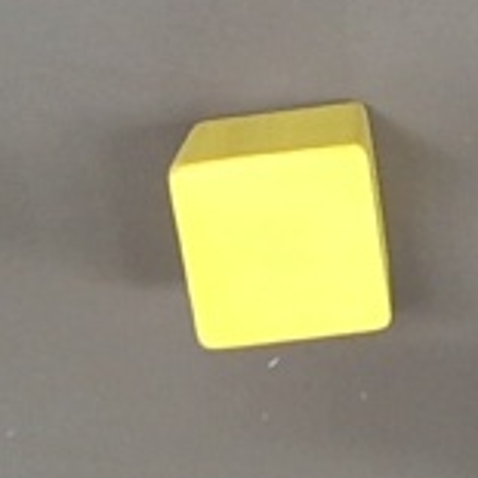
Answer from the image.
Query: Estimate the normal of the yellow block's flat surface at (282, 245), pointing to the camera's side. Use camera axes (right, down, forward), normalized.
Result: [-0.08, 0.31, -0.95]
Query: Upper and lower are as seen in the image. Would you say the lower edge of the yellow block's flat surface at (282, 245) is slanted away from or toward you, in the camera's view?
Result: Away from me
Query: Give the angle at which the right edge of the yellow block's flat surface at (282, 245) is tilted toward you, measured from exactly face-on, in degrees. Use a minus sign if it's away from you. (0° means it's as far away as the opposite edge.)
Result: 3
